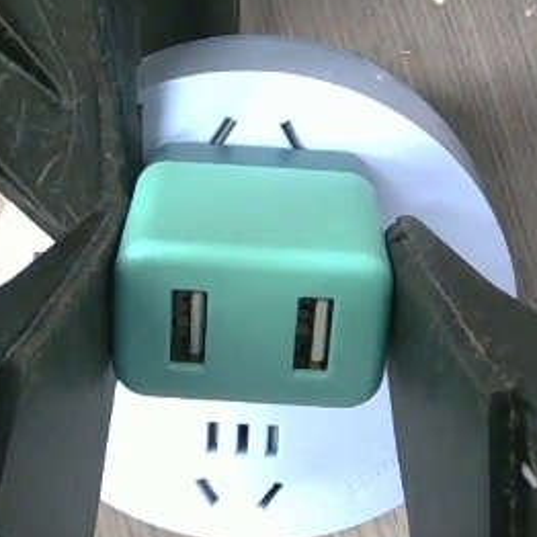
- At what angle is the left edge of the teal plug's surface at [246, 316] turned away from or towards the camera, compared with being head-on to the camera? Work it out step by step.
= Normal (right, down, forward): [-0.03, 0.43, -0.90]
Result: away by 4°
